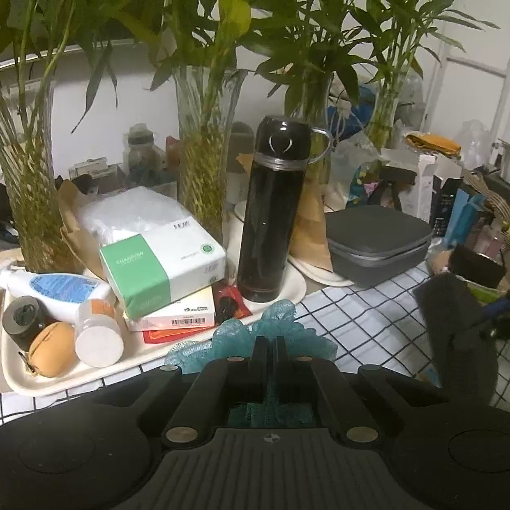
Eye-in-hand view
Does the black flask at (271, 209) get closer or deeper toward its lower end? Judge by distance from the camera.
Deeper

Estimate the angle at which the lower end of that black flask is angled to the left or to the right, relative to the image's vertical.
10° left

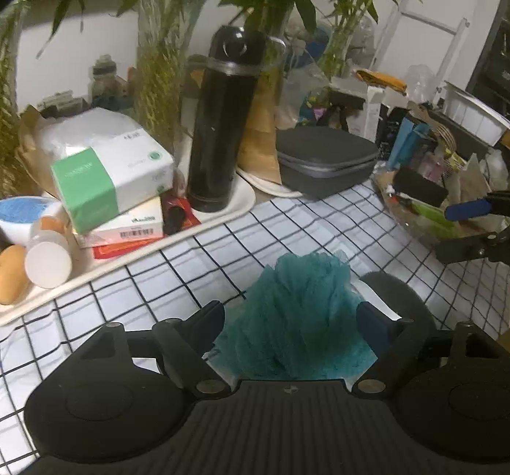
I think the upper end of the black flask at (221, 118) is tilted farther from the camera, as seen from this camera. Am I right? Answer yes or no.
No

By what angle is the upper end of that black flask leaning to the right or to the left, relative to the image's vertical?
12° right

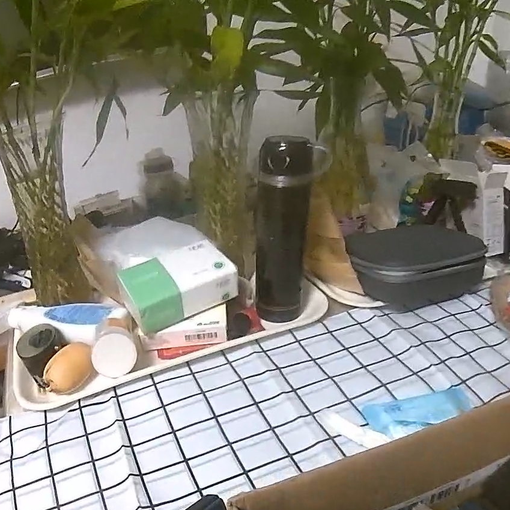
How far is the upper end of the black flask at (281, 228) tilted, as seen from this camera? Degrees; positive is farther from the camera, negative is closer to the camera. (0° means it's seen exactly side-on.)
-22

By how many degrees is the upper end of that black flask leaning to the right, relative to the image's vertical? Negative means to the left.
3

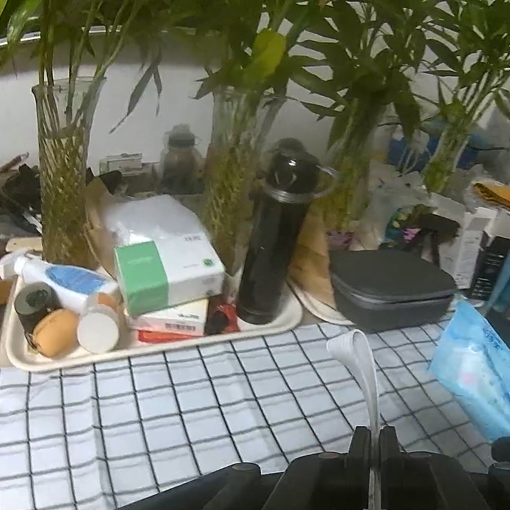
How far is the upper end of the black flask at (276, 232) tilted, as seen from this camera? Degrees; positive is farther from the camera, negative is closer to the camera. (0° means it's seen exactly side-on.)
-26

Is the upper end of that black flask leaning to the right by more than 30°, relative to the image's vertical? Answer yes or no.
No

